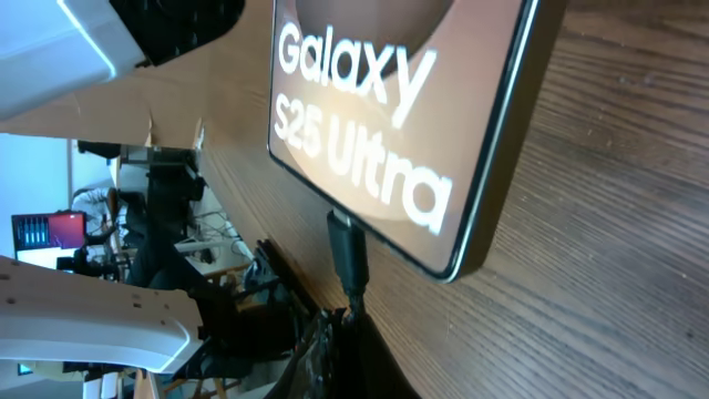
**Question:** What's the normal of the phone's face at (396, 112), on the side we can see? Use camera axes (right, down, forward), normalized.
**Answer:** [-0.79, 0.12, -0.60]

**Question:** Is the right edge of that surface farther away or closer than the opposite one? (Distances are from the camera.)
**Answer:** Closer

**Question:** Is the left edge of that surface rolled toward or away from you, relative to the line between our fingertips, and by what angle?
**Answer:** 52° away from me

